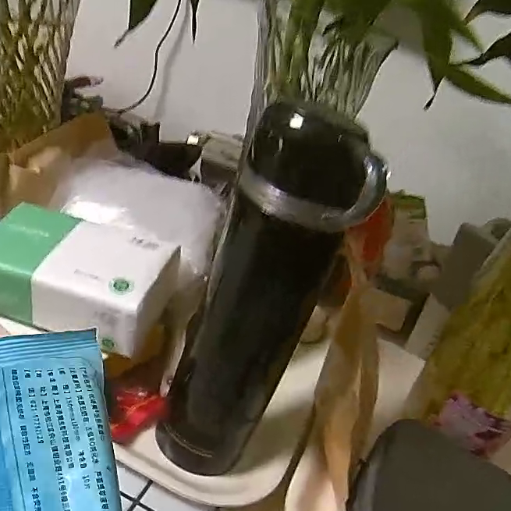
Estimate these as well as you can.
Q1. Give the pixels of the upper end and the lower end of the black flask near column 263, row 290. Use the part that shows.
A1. column 327, row 108 and column 184, row 469

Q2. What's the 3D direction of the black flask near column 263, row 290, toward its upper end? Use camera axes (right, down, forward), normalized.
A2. (0.33, -0.84, -0.43)

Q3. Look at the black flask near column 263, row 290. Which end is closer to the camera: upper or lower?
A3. upper

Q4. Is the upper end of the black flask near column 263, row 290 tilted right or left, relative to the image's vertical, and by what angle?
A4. right by 22 degrees

